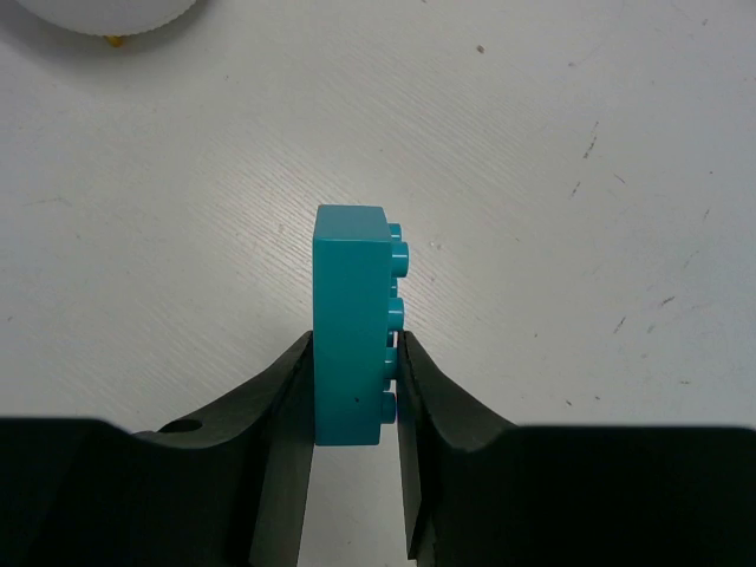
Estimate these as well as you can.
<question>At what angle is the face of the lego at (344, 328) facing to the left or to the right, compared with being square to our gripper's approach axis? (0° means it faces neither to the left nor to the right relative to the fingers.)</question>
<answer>6 deg right</answer>
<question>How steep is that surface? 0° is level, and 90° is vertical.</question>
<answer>30 deg</answer>
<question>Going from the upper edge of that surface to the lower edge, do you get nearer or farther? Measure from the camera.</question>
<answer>farther</answer>
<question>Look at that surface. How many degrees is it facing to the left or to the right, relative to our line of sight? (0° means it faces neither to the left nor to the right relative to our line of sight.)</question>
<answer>1 deg right</answer>
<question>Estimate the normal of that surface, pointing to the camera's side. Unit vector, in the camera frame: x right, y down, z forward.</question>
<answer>[0.08, 0.37, -0.93]</answer>
